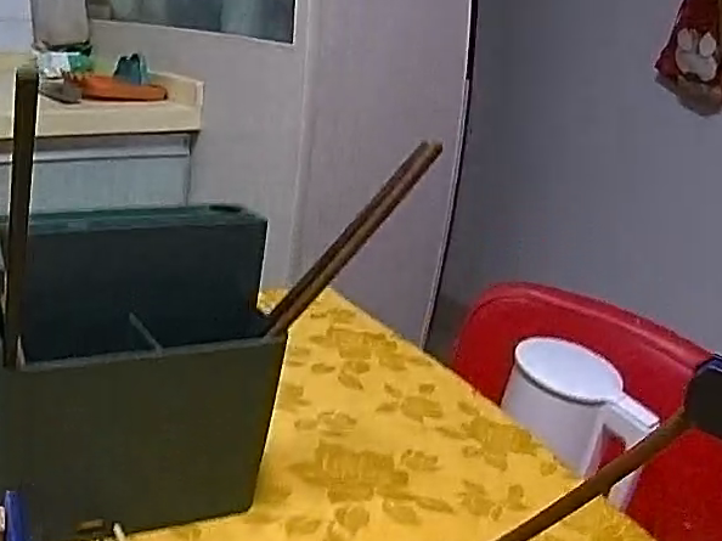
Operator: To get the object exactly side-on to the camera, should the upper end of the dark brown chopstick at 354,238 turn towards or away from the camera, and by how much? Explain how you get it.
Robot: Ends: upper 437,140; lower 266,333
Axis, lower to upper (right, down, forward): (0.69, -0.72, -0.03)
Result: 0 degrees.
